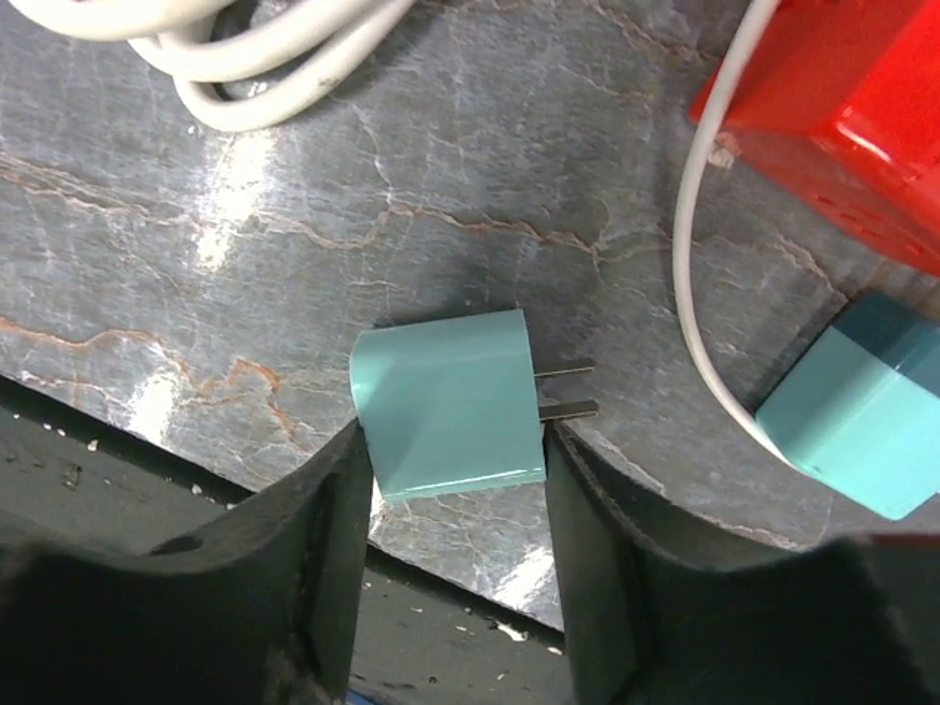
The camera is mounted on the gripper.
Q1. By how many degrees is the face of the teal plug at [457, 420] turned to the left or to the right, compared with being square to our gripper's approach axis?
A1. Left by 2°

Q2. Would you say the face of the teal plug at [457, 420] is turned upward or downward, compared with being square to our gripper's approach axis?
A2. Up

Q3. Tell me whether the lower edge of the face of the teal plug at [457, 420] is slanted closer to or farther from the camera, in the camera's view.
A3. Farther

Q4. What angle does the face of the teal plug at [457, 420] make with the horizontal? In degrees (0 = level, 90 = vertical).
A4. 8°

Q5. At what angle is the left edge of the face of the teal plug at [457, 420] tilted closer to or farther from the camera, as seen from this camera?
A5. Farther by 3°

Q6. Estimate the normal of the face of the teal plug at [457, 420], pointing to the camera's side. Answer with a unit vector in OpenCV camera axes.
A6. (-0.02, 0.27, -0.96)

